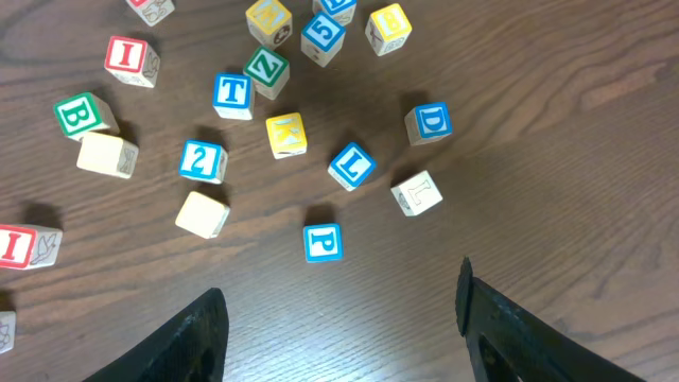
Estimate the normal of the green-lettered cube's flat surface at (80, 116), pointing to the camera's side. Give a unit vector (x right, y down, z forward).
x=0.13, y=-0.11, z=-0.99
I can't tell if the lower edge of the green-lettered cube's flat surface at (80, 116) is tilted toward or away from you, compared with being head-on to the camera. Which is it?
toward
